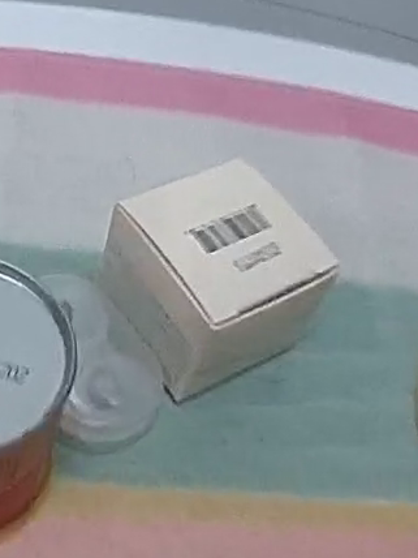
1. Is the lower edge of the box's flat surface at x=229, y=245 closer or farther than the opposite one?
Closer
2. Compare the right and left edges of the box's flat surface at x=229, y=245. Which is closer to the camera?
The left edge
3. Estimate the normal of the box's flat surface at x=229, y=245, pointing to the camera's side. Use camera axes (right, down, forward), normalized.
(0.26, -0.59, -0.76)
